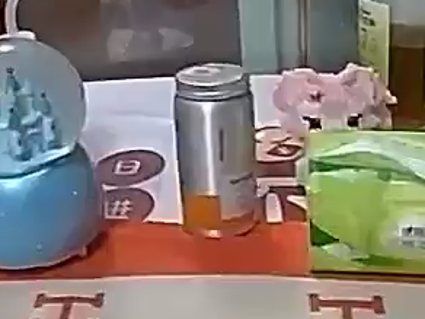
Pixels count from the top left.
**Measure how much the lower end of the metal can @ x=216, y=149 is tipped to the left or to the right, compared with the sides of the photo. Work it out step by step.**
Ends: lower x=223, y=235; upper x=209, y=63
Result: To the right by 5 degrees

